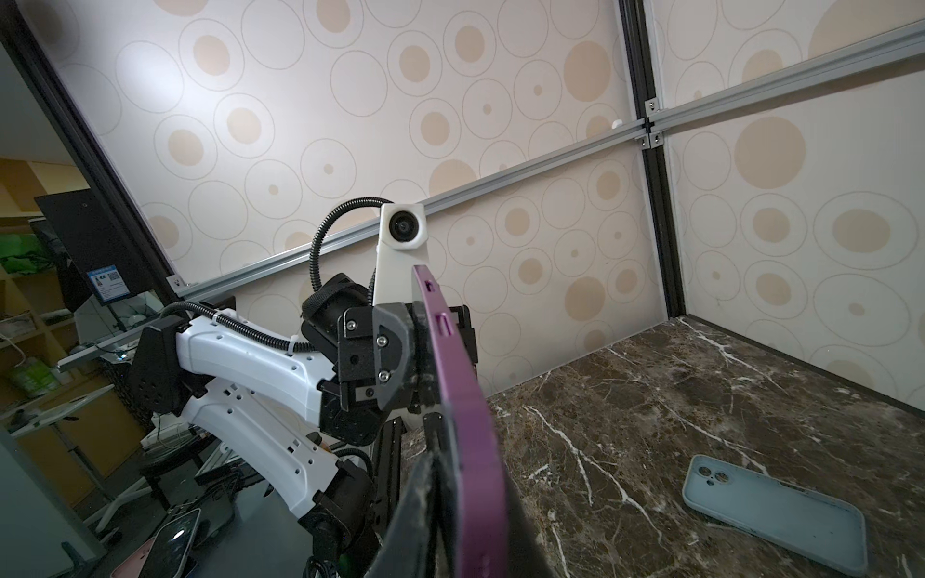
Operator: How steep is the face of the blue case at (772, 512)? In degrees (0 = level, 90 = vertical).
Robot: 0°
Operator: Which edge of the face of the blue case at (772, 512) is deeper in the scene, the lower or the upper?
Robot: the upper edge
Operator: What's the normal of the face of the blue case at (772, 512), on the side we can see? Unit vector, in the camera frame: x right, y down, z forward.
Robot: (-0.32, -0.90, -0.29)
